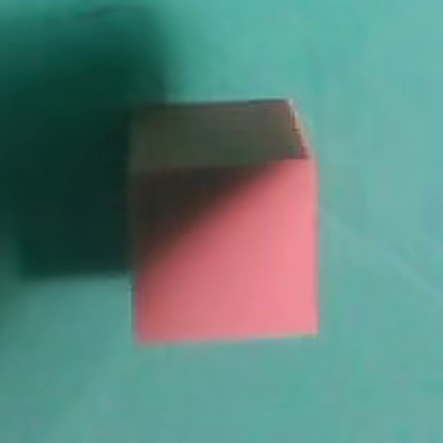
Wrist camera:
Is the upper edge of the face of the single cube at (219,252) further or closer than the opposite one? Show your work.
Normal (right, down, forward): x=0.14, y=0.49, z=-0.86
Result: Closer

